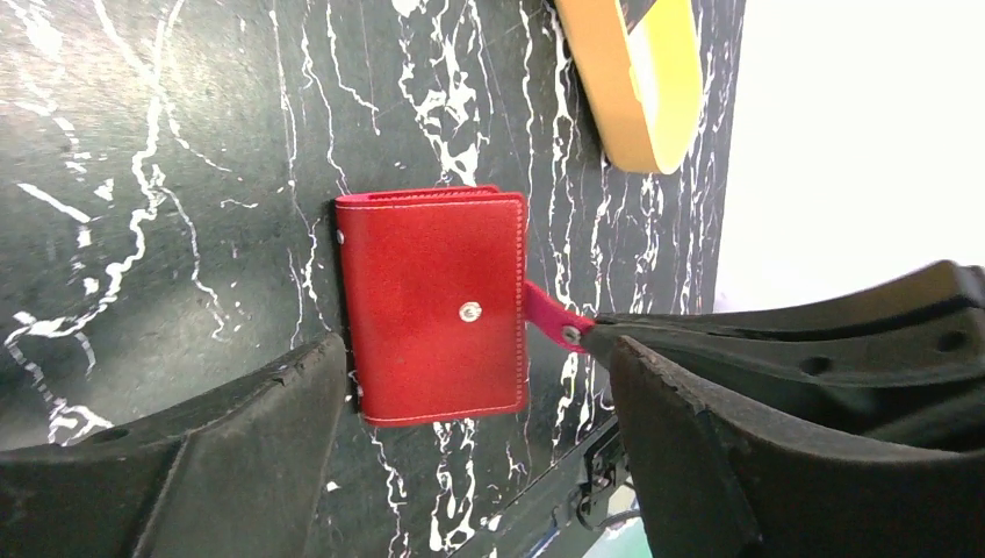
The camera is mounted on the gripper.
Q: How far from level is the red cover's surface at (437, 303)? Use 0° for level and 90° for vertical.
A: 43 degrees
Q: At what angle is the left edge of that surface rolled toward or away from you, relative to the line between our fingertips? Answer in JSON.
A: {"direction": "toward", "degrees": 7}
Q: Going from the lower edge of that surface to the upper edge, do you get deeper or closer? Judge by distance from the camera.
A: closer
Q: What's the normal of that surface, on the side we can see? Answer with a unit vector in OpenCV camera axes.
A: x=0.14, y=0.30, z=-0.94
